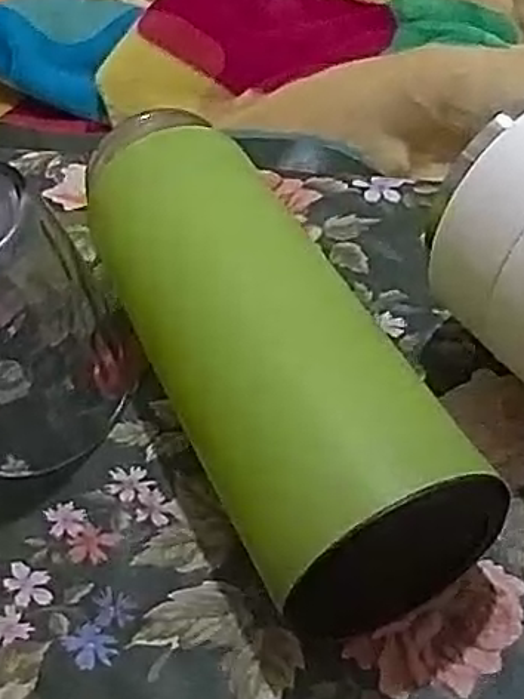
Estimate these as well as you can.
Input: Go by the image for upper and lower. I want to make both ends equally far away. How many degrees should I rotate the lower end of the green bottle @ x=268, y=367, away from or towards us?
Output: turn it 40 degrees away from us
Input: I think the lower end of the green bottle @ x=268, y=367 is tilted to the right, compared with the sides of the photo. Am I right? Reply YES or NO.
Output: YES
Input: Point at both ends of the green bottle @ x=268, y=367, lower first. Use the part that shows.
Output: x=413, y=610 and x=128, y=121
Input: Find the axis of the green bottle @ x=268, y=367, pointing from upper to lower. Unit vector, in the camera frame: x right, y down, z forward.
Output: [0.40, 0.69, -0.60]
